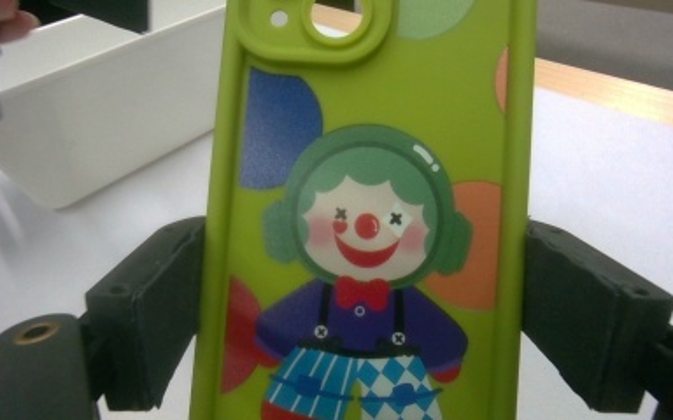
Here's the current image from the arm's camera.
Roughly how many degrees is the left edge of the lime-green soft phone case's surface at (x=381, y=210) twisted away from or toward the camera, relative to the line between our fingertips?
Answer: Away by 4 deg.
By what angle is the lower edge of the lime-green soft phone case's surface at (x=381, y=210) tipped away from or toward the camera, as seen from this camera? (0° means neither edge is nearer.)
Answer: Toward by 2 deg.
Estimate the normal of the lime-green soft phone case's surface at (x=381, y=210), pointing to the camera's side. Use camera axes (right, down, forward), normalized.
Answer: x=-0.03, y=-0.04, z=-1.00
